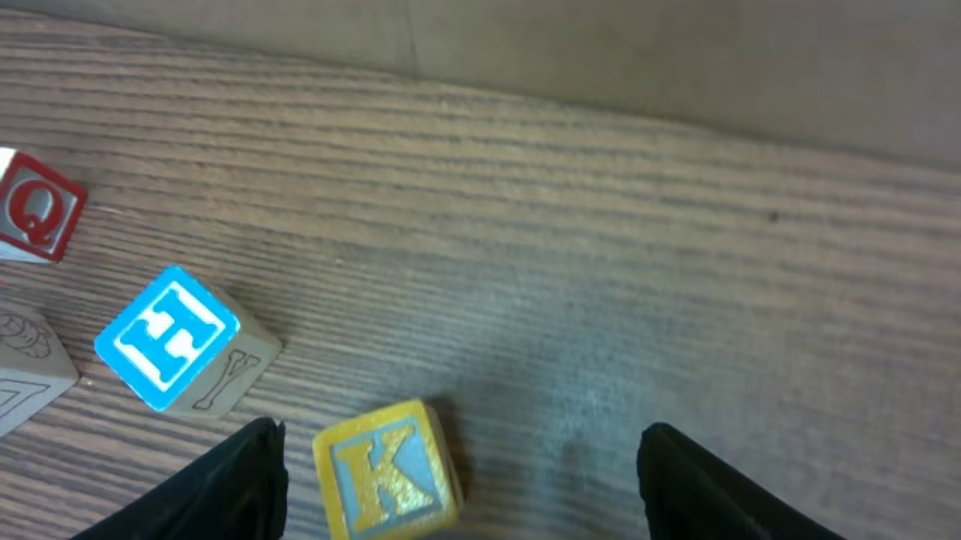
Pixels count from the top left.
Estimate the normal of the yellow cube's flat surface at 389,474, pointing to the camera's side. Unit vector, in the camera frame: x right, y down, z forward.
[-0.01, -0.38, -0.92]
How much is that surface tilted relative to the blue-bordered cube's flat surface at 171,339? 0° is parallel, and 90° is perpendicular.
2 degrees
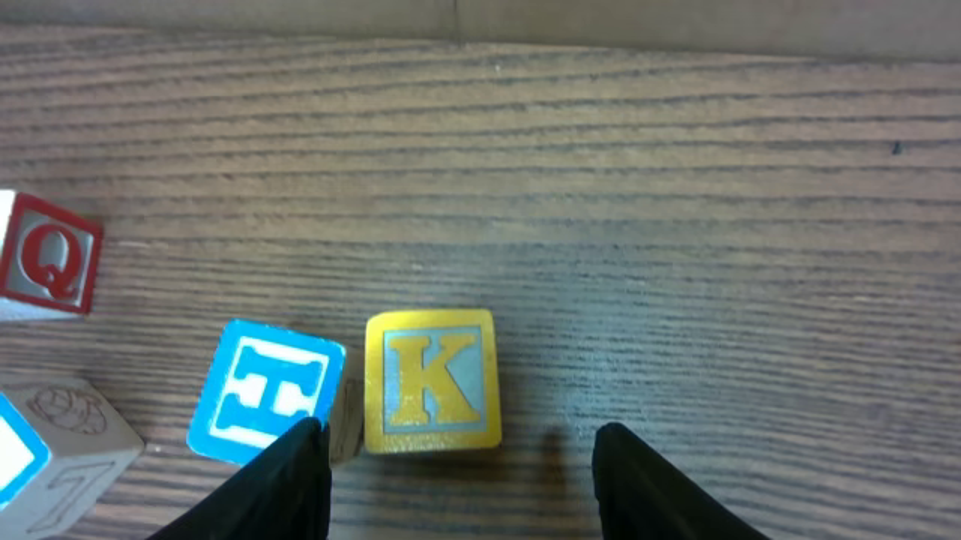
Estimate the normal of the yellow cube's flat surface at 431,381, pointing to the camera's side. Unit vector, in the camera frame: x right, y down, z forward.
[-0.03, -0.26, -0.97]
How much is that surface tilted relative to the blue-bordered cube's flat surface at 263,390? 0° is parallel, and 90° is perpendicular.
1 degree
